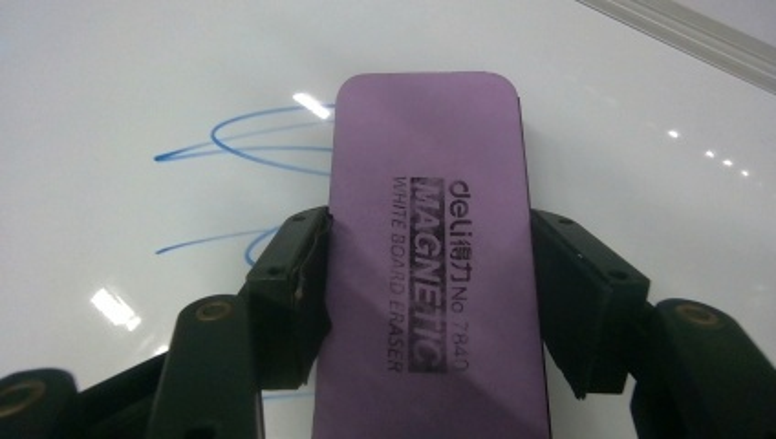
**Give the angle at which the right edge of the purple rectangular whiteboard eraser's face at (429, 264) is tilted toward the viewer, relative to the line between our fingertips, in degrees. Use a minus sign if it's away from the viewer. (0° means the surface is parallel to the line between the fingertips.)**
4

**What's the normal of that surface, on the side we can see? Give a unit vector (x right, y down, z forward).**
x=-0.06, y=-0.24, z=-0.97

